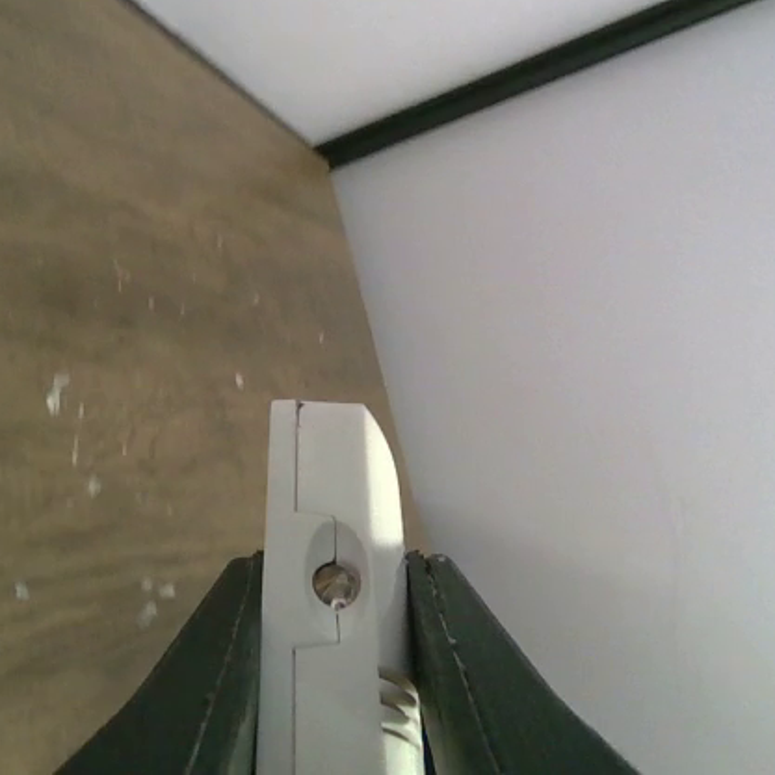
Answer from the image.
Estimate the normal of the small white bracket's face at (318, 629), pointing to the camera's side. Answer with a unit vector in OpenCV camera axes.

[0.03, -0.48, -0.88]

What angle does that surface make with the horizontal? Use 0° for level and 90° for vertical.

65°.

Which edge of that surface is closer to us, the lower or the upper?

The lower edge.

